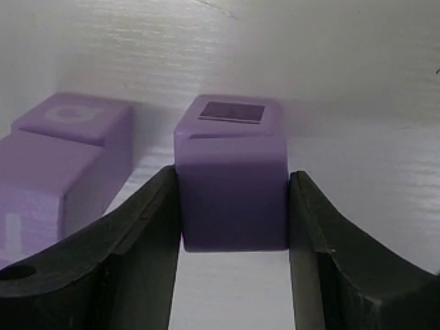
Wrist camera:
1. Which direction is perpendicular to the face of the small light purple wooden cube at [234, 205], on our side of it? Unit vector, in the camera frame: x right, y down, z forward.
(-0.12, 0.36, -0.93)
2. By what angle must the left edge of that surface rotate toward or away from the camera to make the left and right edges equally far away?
turn it 6° toward the camera
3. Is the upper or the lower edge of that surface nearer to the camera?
upper
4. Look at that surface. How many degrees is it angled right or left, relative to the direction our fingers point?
3° left
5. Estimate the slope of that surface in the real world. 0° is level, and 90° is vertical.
5°
